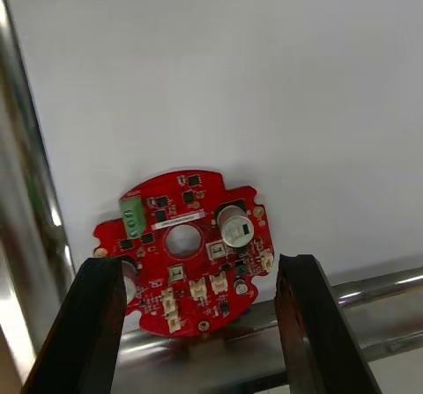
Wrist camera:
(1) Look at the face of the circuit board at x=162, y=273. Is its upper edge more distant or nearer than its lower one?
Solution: Nearer
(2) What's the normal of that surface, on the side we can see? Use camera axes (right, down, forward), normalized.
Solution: (0.16, 0.35, -0.92)
